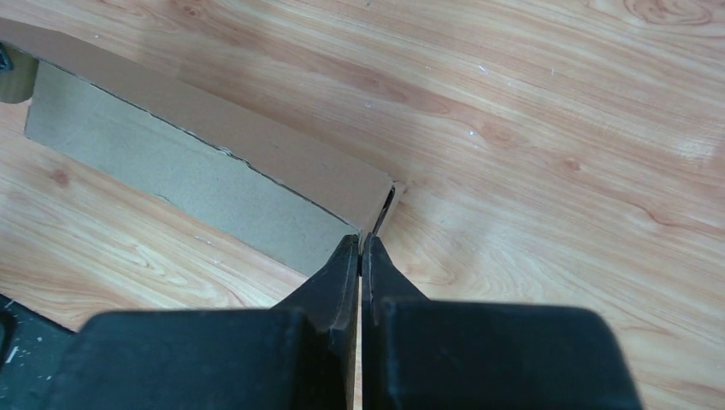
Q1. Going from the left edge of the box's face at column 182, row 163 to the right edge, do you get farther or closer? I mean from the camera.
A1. closer

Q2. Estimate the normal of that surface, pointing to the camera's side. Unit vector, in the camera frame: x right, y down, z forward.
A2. [-0.18, 0.20, -0.96]

